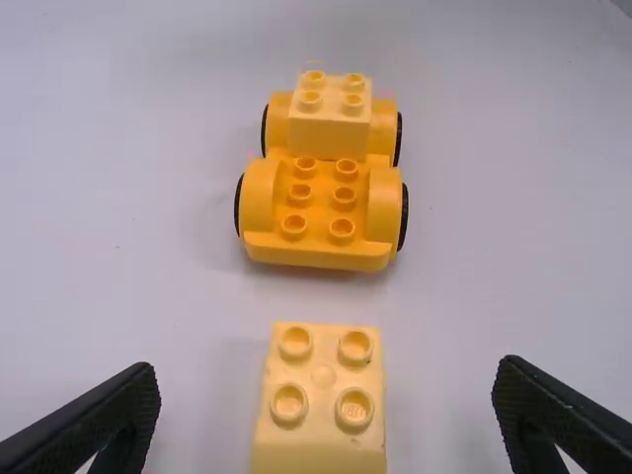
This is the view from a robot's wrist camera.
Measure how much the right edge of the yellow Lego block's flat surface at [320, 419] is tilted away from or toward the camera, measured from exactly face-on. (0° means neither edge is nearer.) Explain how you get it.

Normal (right, down, forward): (0.04, -0.61, -0.79)
Result: Away from the camera by 3°

